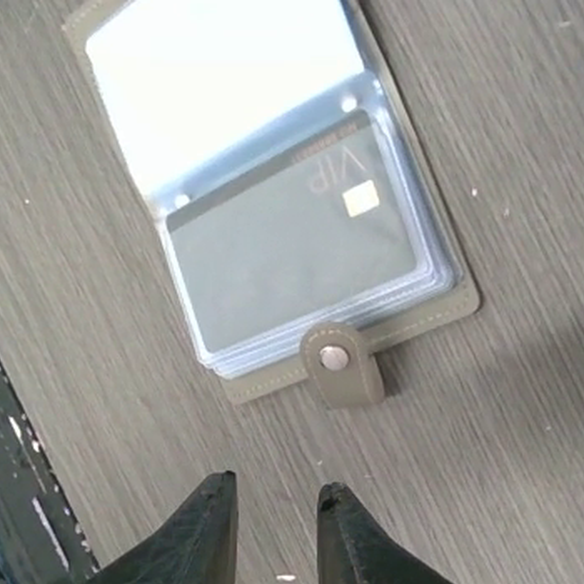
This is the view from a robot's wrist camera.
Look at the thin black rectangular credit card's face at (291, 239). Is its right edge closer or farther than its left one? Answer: Closer
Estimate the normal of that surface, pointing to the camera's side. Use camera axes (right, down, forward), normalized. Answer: [-0.46, 0.02, -0.89]
